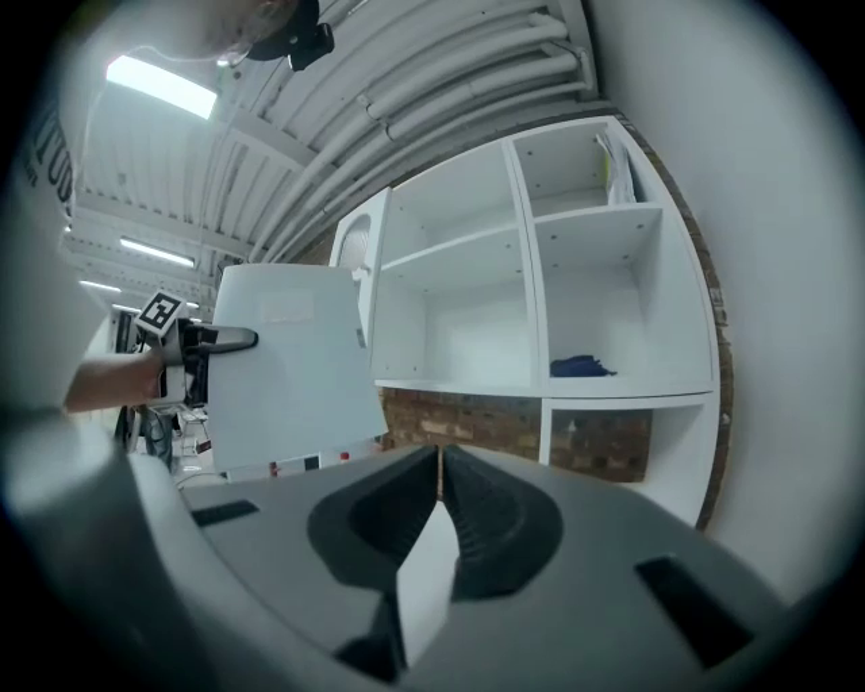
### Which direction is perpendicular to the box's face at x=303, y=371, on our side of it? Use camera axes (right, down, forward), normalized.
(0.49, -0.41, -0.77)

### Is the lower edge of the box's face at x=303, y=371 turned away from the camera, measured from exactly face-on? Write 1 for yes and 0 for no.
0

